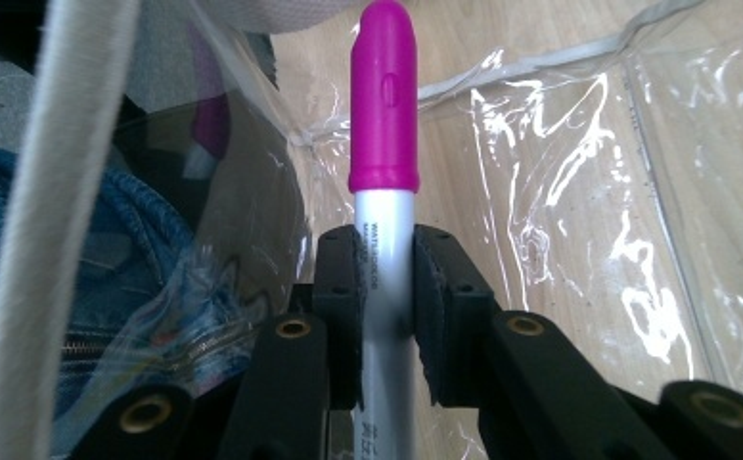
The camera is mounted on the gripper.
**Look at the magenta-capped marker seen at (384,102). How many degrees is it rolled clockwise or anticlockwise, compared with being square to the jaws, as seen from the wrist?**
0 deg

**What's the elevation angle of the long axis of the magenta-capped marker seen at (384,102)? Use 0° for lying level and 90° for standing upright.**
0 deg

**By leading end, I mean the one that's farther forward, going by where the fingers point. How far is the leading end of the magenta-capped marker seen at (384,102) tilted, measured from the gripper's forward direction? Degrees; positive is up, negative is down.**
69

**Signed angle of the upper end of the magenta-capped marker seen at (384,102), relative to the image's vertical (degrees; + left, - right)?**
0

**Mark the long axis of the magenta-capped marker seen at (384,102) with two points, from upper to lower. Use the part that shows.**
(383,0) and (384,192)

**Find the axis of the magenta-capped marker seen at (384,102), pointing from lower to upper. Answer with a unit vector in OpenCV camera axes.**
x=0.00, y=-1.00, z=0.05

